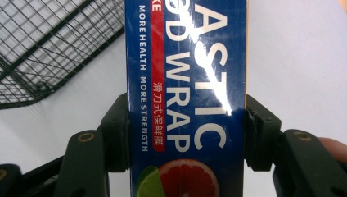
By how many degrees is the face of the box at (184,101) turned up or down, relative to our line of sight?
8 degrees down
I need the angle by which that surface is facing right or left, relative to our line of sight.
7 degrees right
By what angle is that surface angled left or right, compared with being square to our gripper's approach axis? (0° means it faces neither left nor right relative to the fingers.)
3 degrees right
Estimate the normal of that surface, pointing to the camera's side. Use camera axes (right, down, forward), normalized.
(0.06, 0.12, -0.99)
